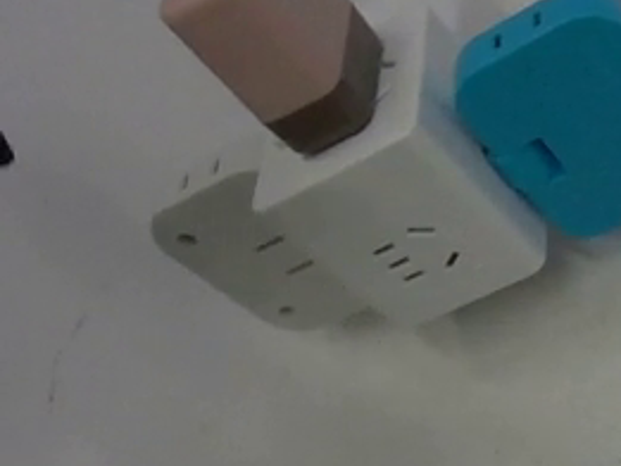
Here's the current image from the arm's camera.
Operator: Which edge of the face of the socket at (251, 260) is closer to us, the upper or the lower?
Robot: Upper.
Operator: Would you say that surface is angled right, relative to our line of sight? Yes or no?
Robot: No.
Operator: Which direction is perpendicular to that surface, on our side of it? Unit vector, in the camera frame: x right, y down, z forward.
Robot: x=-0.11, y=0.71, z=-0.69
